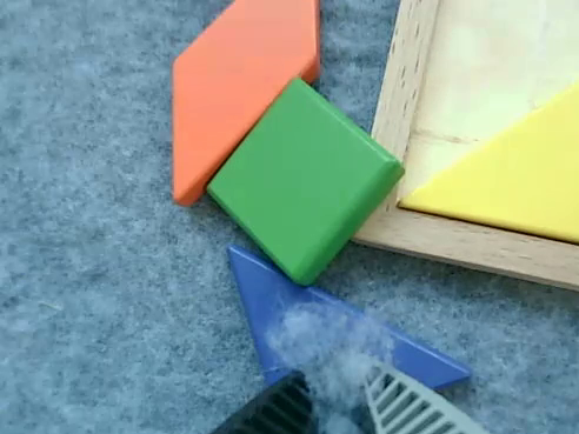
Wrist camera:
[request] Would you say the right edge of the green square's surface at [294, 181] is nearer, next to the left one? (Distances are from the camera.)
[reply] Yes.
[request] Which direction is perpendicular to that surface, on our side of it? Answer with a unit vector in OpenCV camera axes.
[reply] [-0.45, -0.19, -0.87]
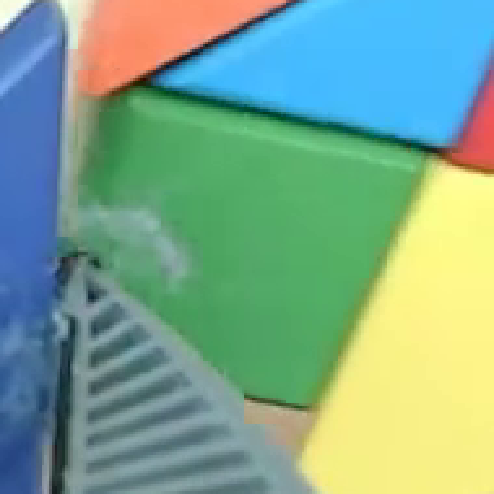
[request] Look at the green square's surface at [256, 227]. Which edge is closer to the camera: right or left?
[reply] Left.
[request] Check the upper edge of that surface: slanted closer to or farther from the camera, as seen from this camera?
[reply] Closer.
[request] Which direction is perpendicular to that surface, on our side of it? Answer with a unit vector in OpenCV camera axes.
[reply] [0.26, 0.50, -0.83]
